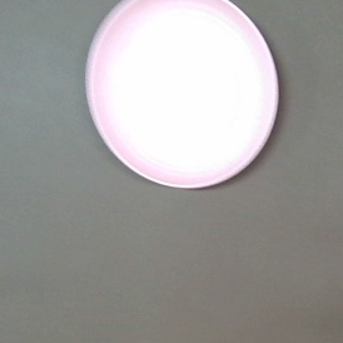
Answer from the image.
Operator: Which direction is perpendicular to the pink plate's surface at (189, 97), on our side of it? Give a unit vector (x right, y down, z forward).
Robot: x=-0.19, y=0.03, z=-0.98
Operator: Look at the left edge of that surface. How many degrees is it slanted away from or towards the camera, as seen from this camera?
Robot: 9° away.
